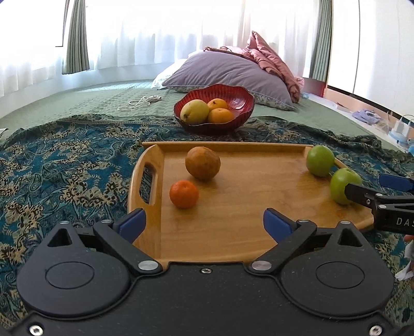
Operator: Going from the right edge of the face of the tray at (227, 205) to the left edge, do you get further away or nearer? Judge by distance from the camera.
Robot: nearer
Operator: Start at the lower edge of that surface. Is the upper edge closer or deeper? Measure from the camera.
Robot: deeper
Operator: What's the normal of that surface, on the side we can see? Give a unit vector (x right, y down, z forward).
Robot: x=0.07, y=-0.84, z=-0.54
